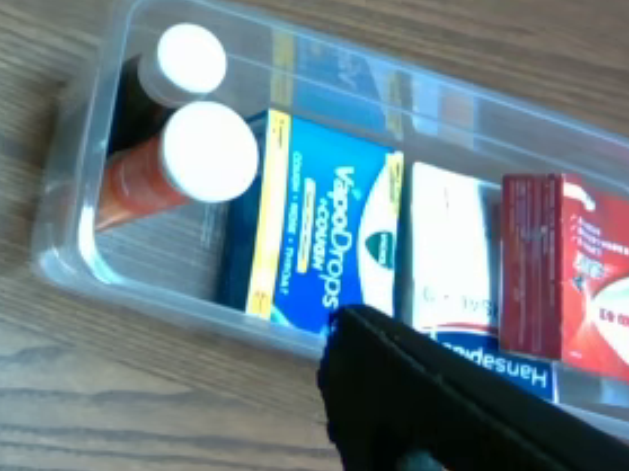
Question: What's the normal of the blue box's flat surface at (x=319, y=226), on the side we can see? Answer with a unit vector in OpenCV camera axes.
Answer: x=0.58, y=-0.13, z=-0.80

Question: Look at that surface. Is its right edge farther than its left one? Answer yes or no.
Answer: Yes.

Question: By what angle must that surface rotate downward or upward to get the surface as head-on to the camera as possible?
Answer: Turn it down by 10 degrees.

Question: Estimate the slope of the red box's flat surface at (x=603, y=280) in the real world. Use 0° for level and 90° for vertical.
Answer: 11 degrees.

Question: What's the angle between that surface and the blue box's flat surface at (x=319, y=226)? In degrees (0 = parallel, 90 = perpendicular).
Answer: 11 degrees.

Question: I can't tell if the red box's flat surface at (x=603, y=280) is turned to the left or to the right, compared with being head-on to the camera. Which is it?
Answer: Right.

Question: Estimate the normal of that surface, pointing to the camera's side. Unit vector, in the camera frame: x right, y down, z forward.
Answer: x=0.72, y=-0.04, z=-0.69

